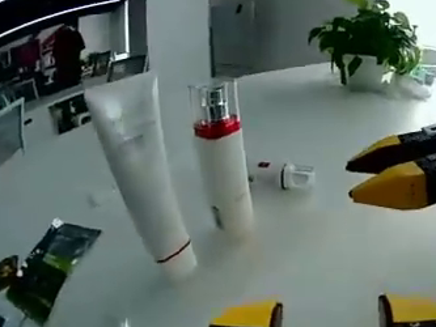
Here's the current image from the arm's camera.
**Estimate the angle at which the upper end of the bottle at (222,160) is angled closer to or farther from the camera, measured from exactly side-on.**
23 degrees closer to the camera

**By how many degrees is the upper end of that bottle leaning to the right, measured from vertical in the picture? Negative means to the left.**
-9

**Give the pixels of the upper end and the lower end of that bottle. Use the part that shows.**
(213,81) and (237,238)

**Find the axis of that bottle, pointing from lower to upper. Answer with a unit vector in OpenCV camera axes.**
x=-0.16, y=-0.92, z=-0.36

